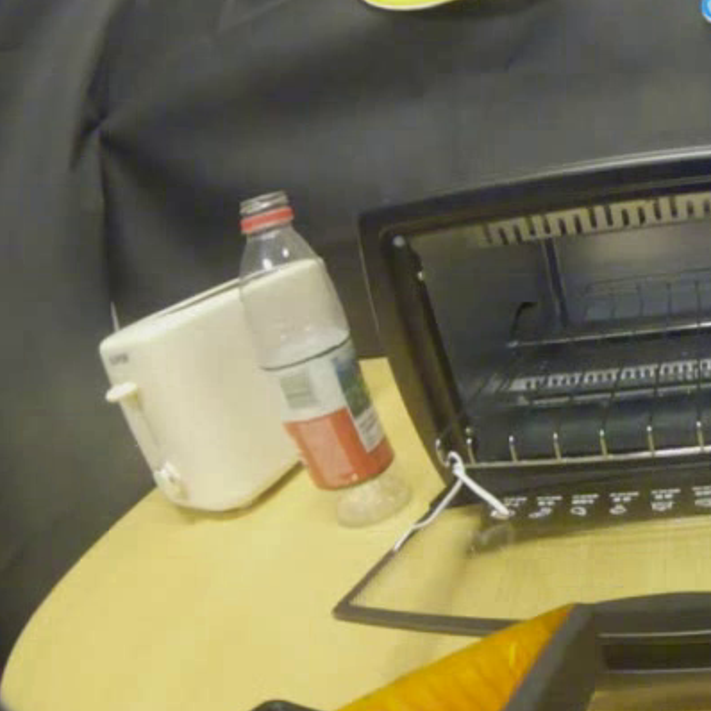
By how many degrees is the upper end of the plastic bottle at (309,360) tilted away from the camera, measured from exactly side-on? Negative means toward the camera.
-7

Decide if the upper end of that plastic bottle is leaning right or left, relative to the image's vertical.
left

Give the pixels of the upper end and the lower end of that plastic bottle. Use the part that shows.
(264,194) and (382,519)

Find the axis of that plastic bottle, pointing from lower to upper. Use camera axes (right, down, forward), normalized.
[-0.32, -0.94, -0.12]

